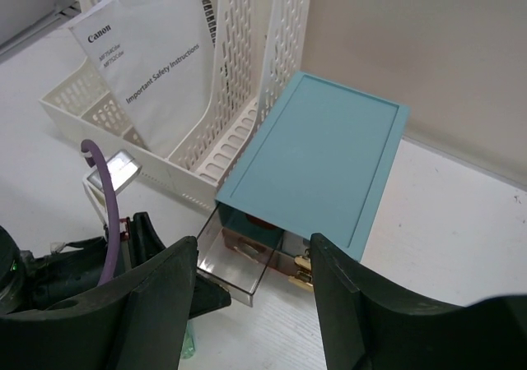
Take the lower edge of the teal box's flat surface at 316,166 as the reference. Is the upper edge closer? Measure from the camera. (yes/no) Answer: No
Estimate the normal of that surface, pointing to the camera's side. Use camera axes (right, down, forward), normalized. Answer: (0.02, -0.53, -0.85)
